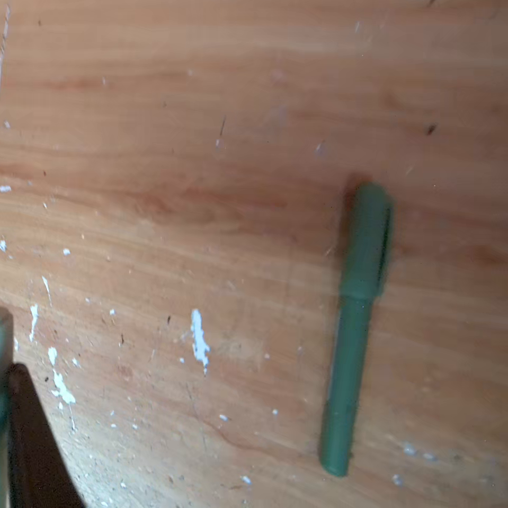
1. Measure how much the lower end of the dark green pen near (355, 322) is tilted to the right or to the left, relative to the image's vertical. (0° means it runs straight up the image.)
9° to the left
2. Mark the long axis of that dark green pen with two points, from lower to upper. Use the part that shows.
(330, 473) and (378, 181)
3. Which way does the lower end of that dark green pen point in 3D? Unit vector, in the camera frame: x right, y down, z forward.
x=-0.22, y=0.97, z=-0.13
